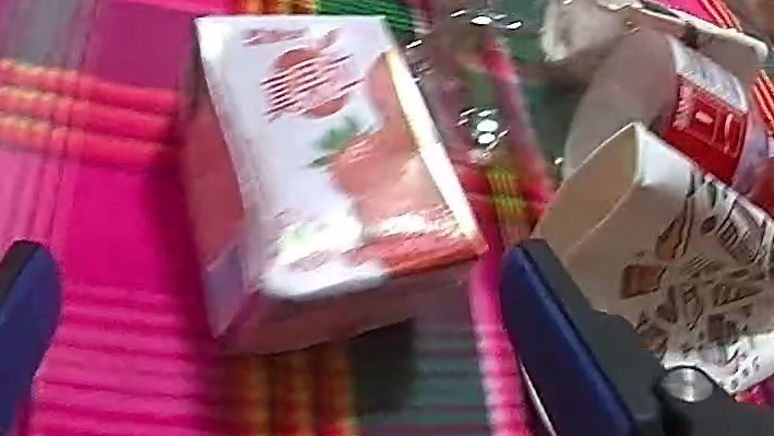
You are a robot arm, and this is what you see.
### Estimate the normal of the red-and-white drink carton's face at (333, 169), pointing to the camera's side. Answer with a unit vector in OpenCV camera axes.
(0.42, -0.45, -0.79)

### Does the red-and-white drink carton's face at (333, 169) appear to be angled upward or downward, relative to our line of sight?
Up

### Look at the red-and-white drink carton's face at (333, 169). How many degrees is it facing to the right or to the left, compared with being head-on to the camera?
Right by 24 degrees

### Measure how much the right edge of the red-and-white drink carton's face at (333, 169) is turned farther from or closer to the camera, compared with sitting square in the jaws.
Farther by 17 degrees

